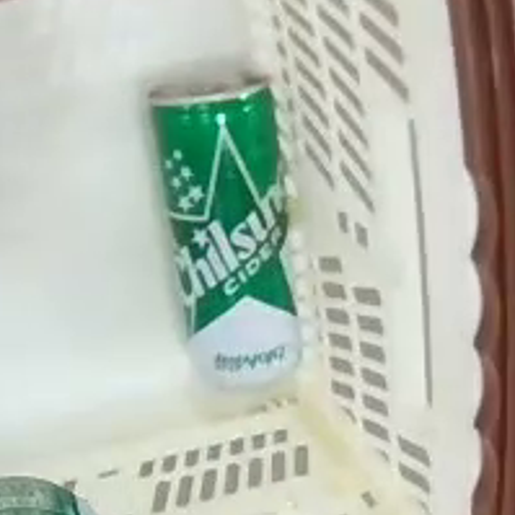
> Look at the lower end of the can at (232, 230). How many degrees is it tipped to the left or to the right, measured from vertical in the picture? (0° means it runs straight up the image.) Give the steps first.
Ends: lower (247, 387); upper (212, 73)
Result: 6 deg to the right
